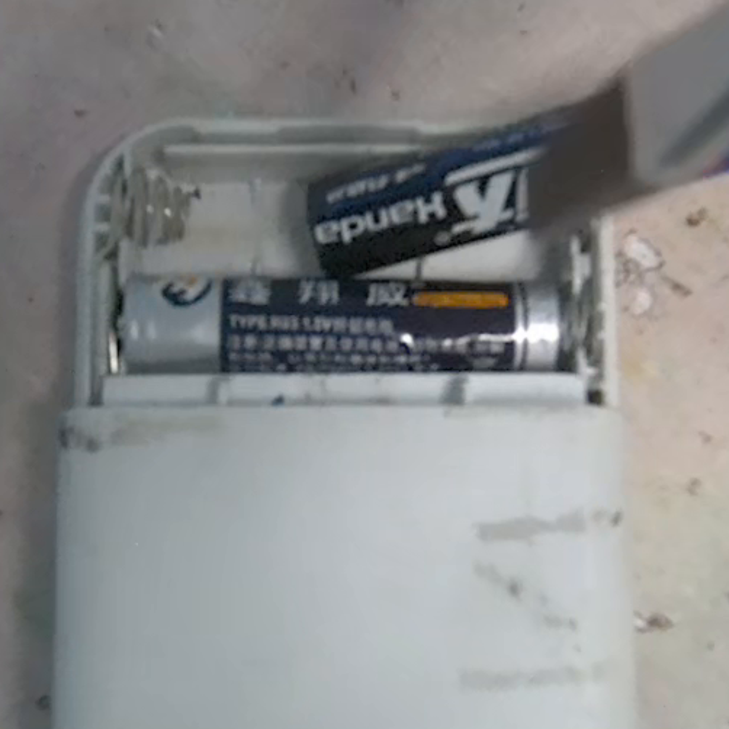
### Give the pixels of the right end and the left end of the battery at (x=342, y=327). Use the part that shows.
(x=566, y=332) and (x=116, y=324)

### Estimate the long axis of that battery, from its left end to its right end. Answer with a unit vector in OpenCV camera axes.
x=1.00, y=0.02, z=0.03

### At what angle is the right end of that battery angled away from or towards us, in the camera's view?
0°

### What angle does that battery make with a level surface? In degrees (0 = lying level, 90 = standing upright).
2°

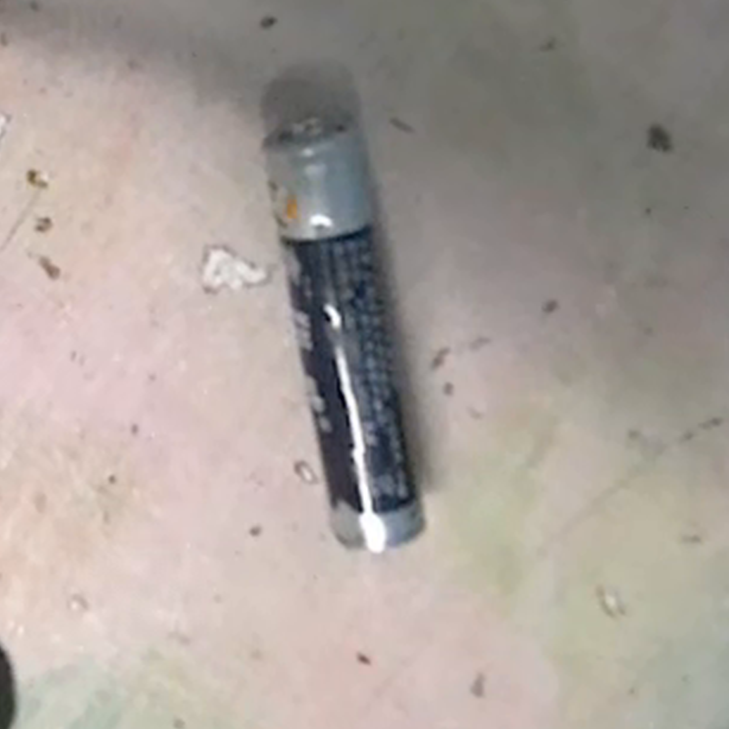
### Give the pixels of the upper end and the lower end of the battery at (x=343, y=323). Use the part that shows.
(x=304, y=104) and (x=384, y=550)

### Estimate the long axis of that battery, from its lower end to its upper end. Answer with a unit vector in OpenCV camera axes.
x=-0.15, y=-0.93, z=-0.32

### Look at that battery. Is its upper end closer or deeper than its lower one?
closer

